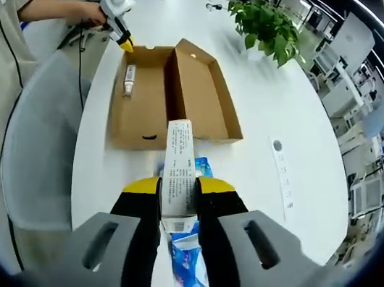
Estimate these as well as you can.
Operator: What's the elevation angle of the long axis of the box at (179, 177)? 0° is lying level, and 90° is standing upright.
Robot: 20°
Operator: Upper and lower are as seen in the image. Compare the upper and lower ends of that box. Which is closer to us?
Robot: the lower end
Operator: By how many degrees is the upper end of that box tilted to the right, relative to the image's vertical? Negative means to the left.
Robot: 2
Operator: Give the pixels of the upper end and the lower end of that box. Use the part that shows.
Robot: (181, 120) and (176, 232)
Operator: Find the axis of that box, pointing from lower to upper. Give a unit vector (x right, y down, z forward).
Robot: x=-0.03, y=-0.75, z=0.66
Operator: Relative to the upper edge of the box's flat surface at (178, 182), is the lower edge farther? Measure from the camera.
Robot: no
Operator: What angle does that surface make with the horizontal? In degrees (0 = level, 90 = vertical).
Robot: 24°
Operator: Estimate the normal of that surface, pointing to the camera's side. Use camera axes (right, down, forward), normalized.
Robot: x=0.03, y=-0.67, z=-0.74
